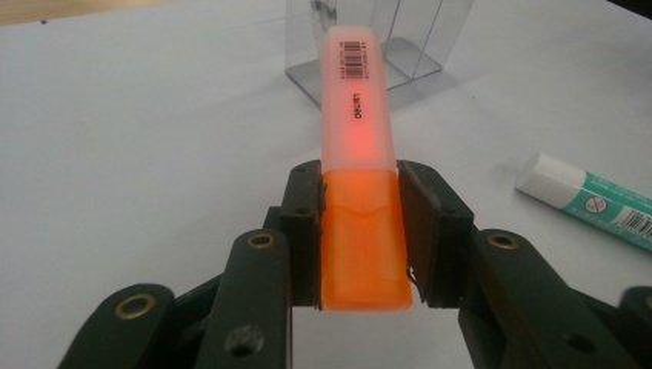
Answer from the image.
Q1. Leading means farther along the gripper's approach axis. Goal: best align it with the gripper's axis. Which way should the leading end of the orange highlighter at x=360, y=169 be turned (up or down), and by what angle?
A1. turn it 39 deg down

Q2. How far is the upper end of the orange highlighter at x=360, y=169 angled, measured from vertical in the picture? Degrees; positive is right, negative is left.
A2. -3

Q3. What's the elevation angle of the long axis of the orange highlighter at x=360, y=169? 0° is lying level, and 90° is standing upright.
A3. 5 deg

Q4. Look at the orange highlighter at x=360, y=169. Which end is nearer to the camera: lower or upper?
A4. lower

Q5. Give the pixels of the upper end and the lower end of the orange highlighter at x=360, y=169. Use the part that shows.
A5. x=354, y=24 and x=366, y=310

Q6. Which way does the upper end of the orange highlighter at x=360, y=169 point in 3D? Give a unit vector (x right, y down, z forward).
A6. x=0.02, y=-0.83, z=0.56

